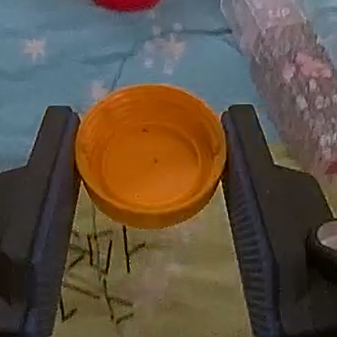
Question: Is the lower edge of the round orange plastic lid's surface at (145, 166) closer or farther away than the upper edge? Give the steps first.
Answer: Normal (right, down, forward): [0.02, -0.47, -0.88]
Result: Closer.

